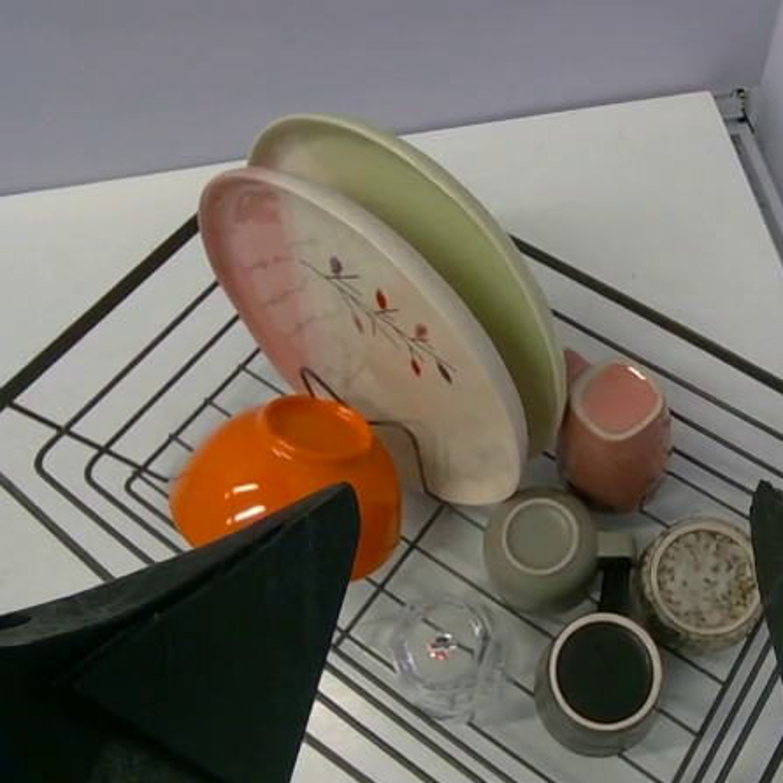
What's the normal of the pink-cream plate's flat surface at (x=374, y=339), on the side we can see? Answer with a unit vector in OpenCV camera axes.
(-0.68, 0.61, -0.41)
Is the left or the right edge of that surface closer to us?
the right edge
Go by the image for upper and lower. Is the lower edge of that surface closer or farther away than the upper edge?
farther away
